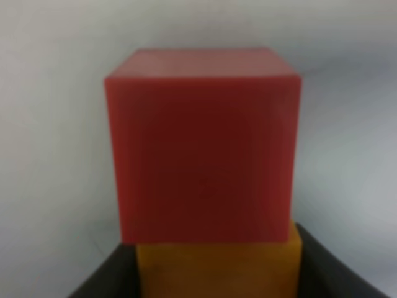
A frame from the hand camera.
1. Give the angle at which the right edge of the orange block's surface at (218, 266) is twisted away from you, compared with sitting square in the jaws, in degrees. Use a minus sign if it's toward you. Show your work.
Normal (right, down, forward): (0.04, 0.33, -0.94)
Line between the fingertips: (1.00, -0.01, 0.00)
Result: 2
